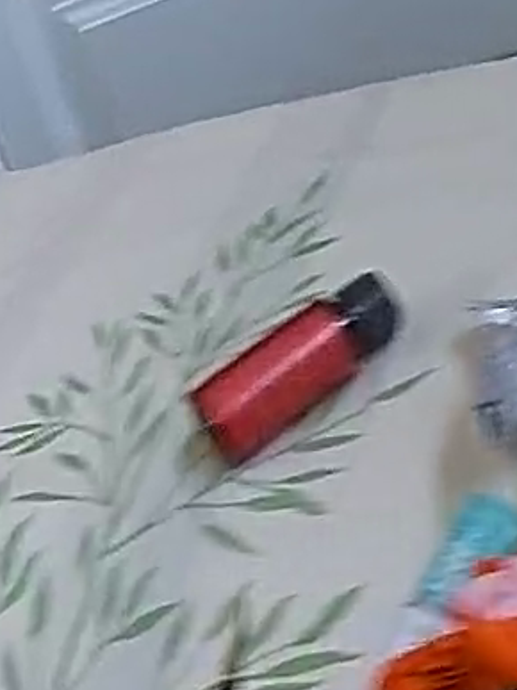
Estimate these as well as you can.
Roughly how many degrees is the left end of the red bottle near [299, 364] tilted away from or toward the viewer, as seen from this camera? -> 12 degrees toward
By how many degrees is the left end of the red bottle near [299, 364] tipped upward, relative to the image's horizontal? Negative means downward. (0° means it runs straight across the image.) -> -38
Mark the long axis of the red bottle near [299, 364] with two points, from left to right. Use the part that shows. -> [209, 436] and [392, 294]
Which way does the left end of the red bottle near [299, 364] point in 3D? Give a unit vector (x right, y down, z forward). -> [-0.81, 0.56, -0.18]
